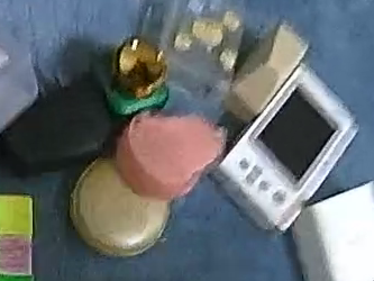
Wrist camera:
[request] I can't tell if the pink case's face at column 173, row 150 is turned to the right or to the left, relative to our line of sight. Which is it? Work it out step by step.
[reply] Normal (right, down, forward): [0.56, -0.44, -0.70]
Result: to the right
